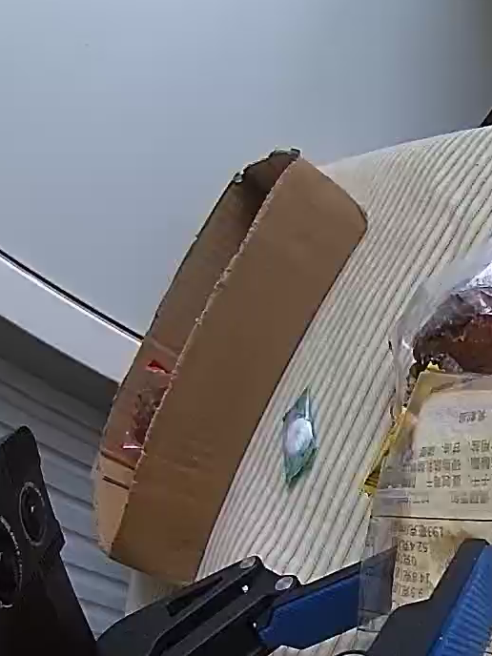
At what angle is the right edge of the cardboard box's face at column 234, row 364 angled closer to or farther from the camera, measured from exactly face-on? Farther by 21 degrees
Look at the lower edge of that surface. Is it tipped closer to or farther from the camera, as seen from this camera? Farther
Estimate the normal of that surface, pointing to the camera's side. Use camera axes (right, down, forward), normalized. x=0.35, y=0.24, z=-0.91
